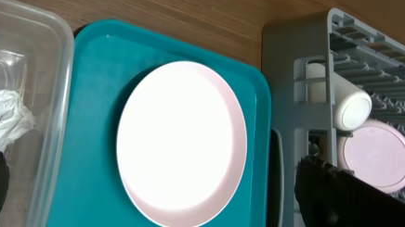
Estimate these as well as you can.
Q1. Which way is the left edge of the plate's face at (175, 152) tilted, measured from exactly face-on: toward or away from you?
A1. toward

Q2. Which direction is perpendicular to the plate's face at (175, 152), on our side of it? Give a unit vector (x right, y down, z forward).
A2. x=0.64, y=-0.01, z=-0.77

